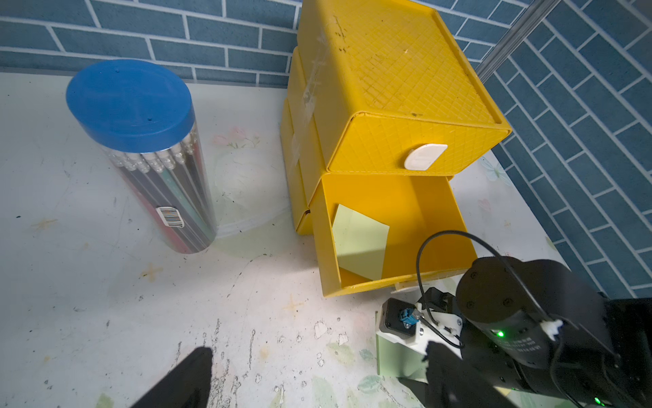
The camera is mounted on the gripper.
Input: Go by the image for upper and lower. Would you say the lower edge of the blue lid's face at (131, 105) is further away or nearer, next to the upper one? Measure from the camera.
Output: Nearer
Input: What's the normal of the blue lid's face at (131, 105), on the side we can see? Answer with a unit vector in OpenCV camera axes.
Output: x=0.33, y=-0.49, z=-0.81
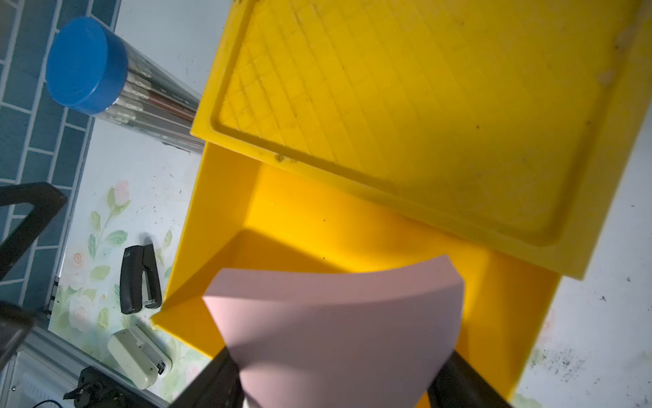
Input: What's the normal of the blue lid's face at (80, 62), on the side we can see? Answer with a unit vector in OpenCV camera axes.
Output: x=-0.22, y=-0.05, z=-0.97
